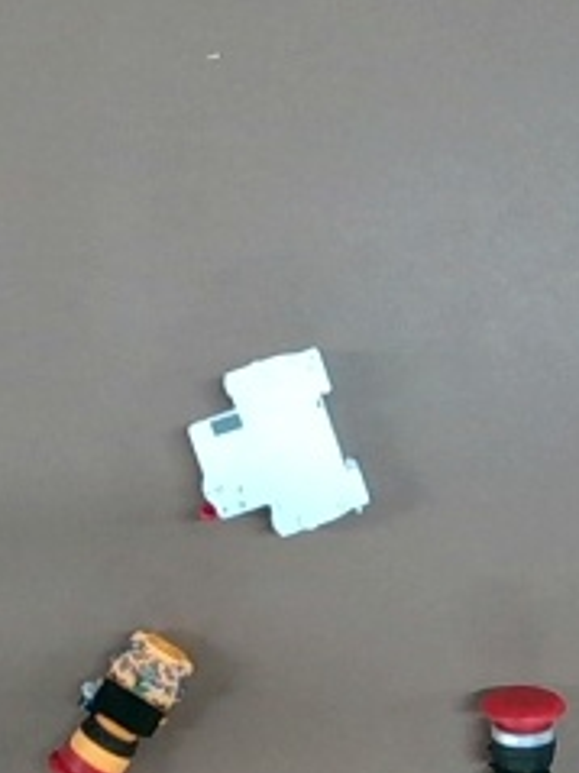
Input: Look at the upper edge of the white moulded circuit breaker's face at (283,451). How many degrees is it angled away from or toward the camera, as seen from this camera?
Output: 4° toward
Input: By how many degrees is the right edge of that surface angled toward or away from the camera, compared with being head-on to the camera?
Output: 4° toward
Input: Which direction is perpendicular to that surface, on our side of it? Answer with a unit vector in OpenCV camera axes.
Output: (-0.06, 0.02, -1.00)
